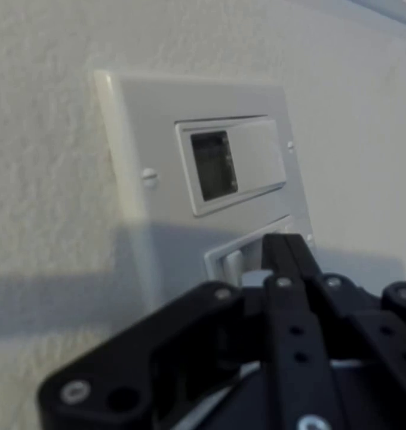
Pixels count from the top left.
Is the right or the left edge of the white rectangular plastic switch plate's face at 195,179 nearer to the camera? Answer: Left
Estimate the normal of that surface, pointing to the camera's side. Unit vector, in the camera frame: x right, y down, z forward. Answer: [0.75, -0.10, -0.65]
